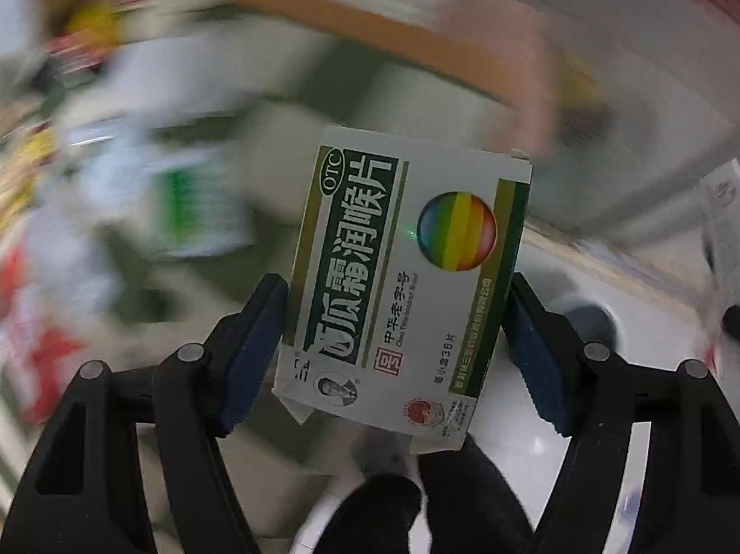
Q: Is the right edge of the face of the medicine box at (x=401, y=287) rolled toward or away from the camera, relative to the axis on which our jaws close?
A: toward
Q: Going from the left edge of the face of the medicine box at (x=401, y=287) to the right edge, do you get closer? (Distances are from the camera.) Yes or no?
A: yes
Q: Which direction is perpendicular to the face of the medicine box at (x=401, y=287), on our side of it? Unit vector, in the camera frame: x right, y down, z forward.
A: x=-0.24, y=0.08, z=-0.97
